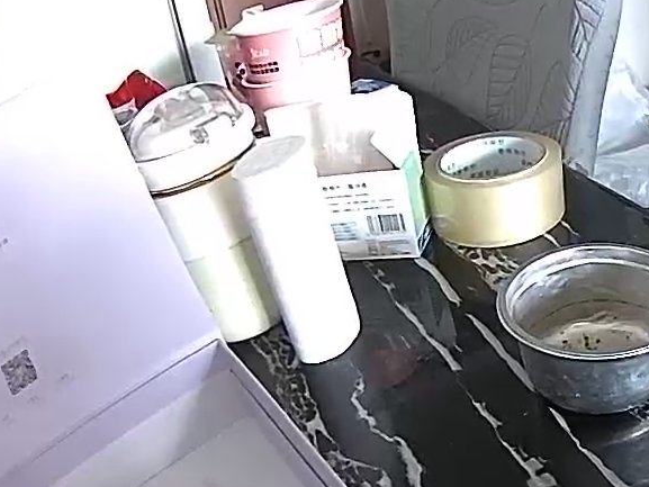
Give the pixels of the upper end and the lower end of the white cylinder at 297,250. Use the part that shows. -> 264,141 and 334,357
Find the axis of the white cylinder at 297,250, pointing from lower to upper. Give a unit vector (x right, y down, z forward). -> x=-0.27, y=-0.85, z=-0.46
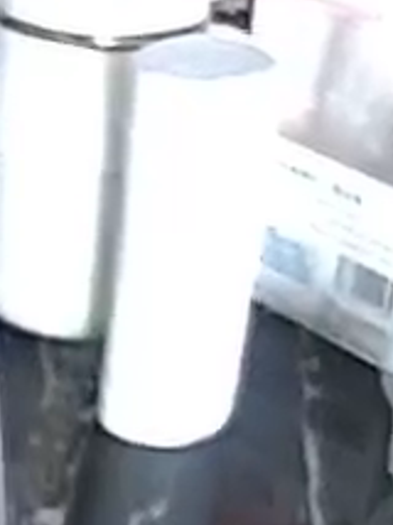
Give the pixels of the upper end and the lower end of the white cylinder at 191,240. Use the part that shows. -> 217,32 and 159,448
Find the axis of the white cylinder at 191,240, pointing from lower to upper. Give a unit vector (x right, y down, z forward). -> x=0.14, y=-0.88, z=-0.45
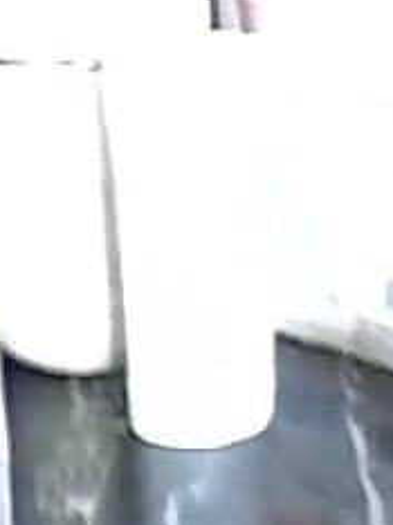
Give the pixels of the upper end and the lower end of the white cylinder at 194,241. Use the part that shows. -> 177,34 and 206,449
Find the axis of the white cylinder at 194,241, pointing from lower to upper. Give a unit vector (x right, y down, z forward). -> x=-0.04, y=-0.96, z=-0.29
